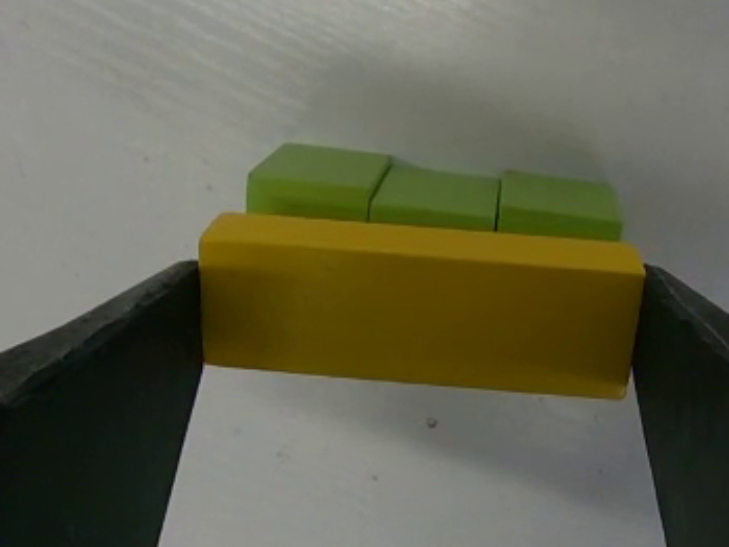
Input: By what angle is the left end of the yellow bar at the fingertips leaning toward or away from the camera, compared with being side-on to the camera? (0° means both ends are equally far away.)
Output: Away by 6°.
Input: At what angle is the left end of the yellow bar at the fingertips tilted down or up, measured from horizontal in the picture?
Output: Up by 6°.
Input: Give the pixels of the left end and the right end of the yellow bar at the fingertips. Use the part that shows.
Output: (x=194, y=285) and (x=640, y=330)
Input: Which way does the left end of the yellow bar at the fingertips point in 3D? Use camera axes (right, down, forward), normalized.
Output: (-0.98, -0.10, 0.16)
